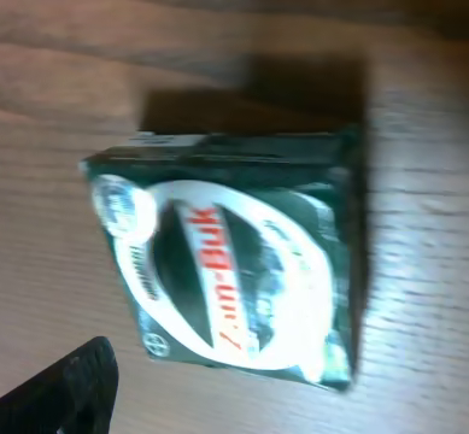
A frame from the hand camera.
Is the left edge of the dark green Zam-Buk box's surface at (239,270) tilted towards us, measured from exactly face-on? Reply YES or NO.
NO
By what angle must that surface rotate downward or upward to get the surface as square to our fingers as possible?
Turn it 3 degrees up.
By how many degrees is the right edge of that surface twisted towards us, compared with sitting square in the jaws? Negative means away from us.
14
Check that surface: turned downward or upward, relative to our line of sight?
Down.
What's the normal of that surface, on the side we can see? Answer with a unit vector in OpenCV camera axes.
[-0.36, 0.45, -0.82]
